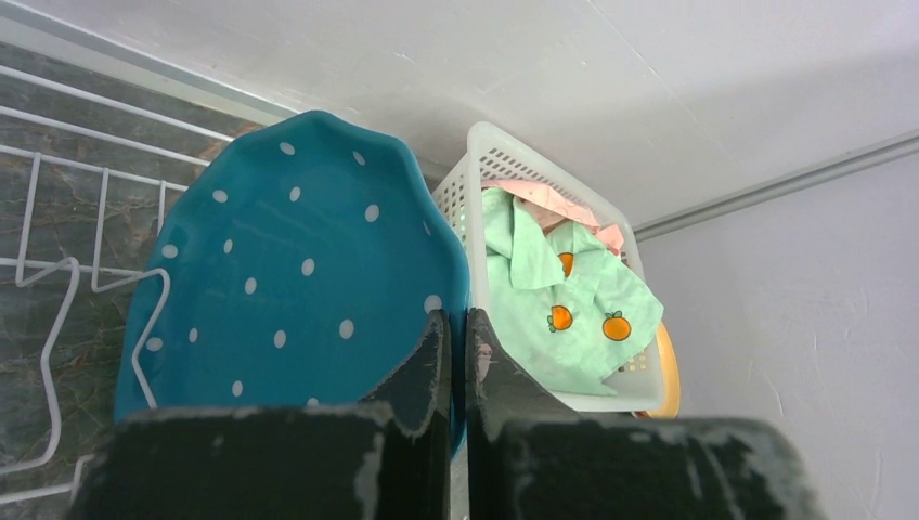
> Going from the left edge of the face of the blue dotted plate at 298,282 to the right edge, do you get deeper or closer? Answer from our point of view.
Closer
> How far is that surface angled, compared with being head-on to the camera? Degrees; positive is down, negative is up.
-10
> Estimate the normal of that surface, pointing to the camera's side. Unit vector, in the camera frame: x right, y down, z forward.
(-0.43, -0.16, -0.89)
